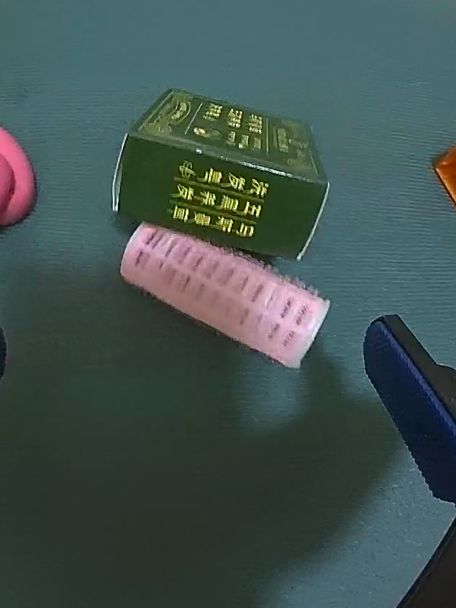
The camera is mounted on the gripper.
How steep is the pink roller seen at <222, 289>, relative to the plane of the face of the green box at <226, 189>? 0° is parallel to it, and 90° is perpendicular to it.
14 deg
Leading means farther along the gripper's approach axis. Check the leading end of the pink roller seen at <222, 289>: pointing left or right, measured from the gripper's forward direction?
left
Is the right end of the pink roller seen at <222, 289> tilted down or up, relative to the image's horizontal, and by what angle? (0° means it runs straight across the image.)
26 deg down
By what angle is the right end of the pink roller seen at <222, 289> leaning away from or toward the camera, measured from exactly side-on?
5 deg toward the camera
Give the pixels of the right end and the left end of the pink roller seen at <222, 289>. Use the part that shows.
<316, 335> and <128, 241>
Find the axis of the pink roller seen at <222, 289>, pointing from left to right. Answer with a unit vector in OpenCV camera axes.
(0.89, 0.45, -0.06)
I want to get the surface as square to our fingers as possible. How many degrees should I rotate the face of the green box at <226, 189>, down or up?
turn it 12 deg up
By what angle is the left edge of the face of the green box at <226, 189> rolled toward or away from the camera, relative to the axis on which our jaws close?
11 deg away from the camera
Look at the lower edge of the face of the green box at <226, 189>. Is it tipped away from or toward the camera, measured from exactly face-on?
away from the camera
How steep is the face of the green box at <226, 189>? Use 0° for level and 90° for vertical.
66 deg
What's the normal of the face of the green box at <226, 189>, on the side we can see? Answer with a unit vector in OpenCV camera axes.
(-0.11, 0.66, -0.74)
